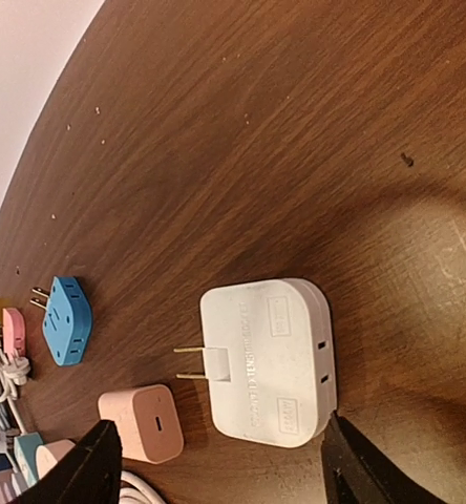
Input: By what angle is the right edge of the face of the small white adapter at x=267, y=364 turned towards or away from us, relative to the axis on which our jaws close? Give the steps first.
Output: Normal (right, down, forward): x=-0.65, y=-0.03, z=-0.76
Line between the fingertips: x=1.00, y=-0.02, z=0.03
Result: 42 deg towards us
